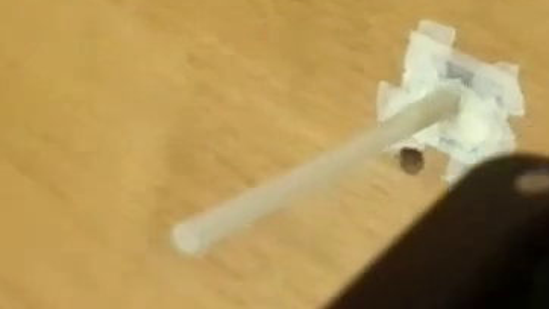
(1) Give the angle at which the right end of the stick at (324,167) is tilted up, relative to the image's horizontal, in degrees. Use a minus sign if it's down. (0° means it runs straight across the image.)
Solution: 28
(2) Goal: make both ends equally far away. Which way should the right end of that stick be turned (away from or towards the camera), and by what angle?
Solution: turn it 45° towards the camera
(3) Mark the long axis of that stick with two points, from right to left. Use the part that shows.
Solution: (461,94) and (175,247)
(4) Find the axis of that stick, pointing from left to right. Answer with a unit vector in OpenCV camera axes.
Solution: (0.66, -0.33, 0.68)
